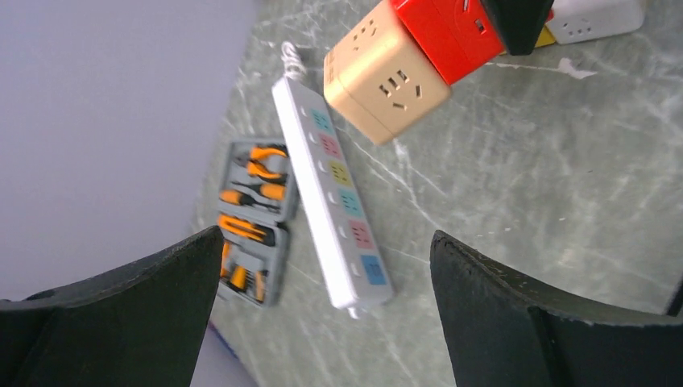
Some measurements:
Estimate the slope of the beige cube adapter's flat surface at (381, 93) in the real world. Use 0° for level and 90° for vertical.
64 degrees
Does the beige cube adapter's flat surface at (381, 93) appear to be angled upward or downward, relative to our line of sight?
down
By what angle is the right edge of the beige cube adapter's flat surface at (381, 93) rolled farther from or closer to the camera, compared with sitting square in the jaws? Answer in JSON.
{"direction": "closer", "degrees": 1}
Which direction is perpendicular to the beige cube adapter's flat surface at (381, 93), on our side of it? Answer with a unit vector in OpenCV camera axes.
(-0.02, 0.69, -0.72)
